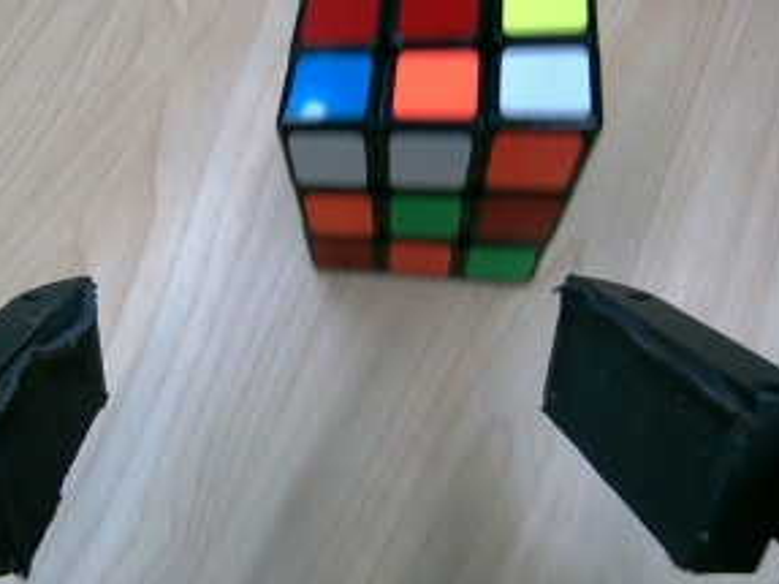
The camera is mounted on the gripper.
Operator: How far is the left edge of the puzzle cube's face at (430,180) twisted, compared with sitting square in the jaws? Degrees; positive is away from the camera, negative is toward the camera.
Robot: 10
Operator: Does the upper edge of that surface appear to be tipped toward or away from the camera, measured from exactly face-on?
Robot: toward
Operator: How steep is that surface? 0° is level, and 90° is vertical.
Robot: 90 degrees
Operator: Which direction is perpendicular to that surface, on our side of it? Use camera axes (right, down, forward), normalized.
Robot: [-0.11, 0.89, -0.45]
